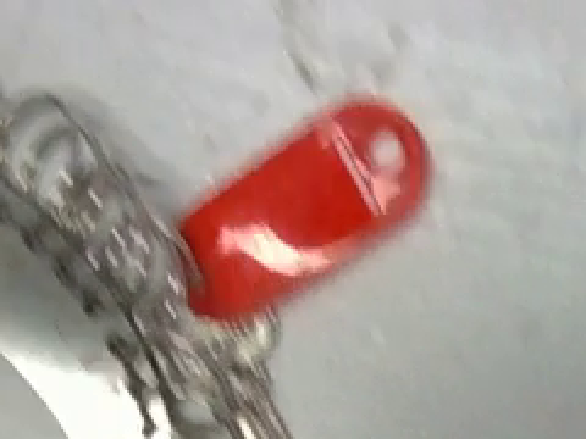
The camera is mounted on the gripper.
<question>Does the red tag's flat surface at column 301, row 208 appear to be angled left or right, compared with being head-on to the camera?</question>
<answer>Left</answer>
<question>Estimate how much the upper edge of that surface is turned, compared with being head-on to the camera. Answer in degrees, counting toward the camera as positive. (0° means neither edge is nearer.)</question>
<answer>-6</answer>
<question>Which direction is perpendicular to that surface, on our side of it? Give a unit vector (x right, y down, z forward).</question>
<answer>[-0.29, -0.10, -0.95]</answer>
